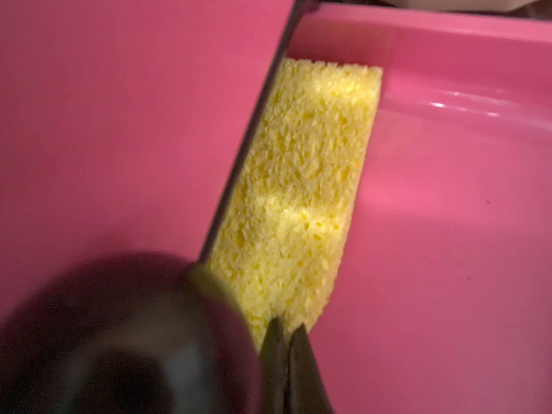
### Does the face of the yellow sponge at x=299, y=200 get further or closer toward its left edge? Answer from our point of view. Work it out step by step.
Normal (right, down, forward): [-0.29, -0.13, -0.95]
Result: further

